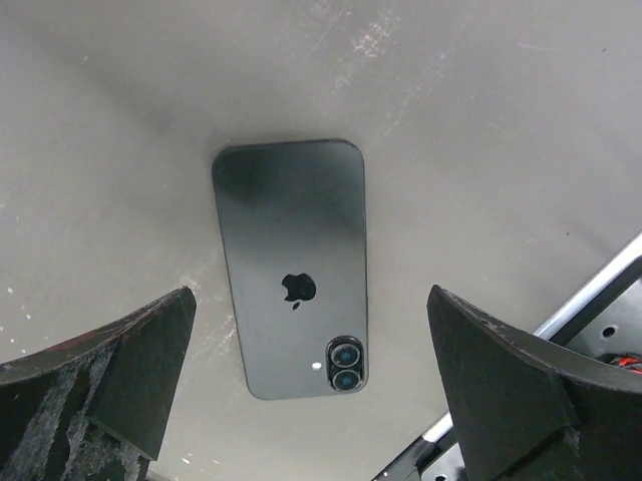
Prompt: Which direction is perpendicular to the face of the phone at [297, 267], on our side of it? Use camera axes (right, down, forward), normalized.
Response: x=0.02, y=0.37, z=-0.93

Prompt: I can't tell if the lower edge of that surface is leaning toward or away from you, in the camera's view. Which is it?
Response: Away

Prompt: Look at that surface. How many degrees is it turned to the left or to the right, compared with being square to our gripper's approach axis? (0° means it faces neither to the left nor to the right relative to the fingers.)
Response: 1 deg right

